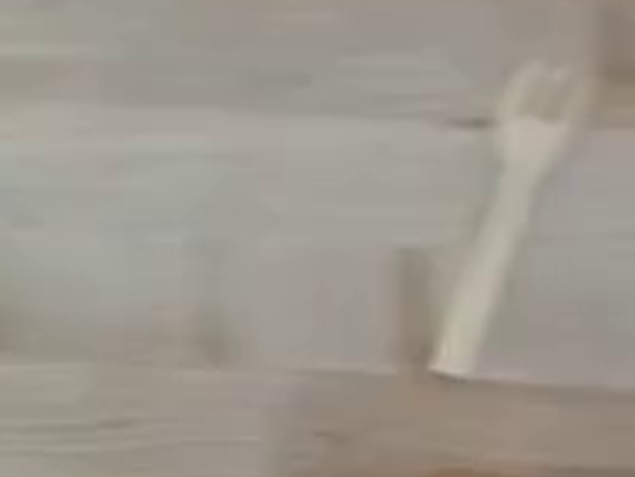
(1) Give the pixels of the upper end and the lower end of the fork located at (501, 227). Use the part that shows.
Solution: (558, 66) and (449, 375)
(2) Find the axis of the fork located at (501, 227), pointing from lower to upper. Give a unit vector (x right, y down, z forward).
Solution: [0.22, -0.92, 0.31]
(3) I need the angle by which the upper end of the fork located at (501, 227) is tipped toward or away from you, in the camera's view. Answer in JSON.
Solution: {"direction": "away", "degrees": 19}
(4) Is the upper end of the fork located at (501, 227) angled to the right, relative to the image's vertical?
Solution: yes
